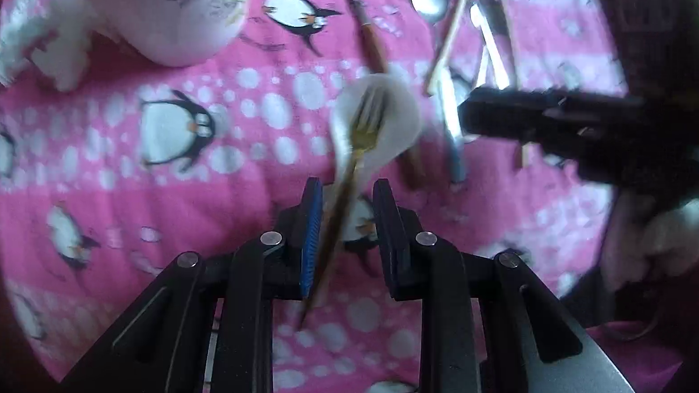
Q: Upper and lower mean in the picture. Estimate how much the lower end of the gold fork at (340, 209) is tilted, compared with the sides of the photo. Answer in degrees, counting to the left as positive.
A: 18
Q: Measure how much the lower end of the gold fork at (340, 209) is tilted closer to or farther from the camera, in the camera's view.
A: 5° closer
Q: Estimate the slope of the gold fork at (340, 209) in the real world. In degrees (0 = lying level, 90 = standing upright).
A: 0°
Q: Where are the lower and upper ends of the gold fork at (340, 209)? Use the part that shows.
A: (300, 329) and (377, 86)
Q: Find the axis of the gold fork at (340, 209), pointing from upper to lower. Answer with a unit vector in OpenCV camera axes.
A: (-0.29, 0.95, -0.12)
